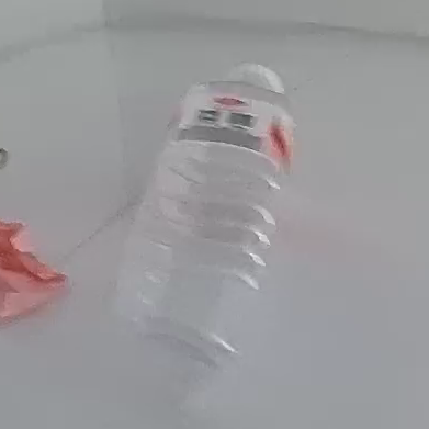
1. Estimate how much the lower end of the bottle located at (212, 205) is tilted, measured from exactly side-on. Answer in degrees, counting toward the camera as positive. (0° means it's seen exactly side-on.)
48
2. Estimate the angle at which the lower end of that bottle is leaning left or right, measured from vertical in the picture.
Left by 14 degrees
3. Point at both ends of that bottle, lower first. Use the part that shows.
(175, 351) and (246, 61)
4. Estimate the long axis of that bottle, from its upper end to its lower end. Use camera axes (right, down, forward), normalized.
[-0.17, 0.69, -0.70]
